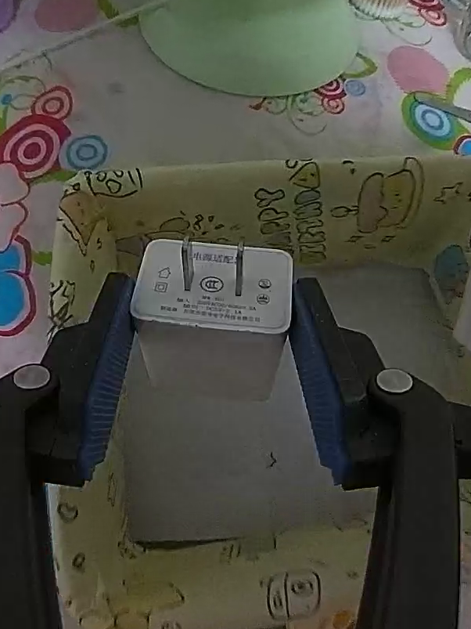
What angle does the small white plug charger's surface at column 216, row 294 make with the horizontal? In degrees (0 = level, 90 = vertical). 14°
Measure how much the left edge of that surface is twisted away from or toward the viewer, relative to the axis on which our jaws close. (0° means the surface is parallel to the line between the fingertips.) 0°
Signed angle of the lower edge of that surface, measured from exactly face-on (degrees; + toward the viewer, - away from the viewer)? 33
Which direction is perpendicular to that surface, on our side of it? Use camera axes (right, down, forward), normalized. [0.06, -0.50, -0.86]
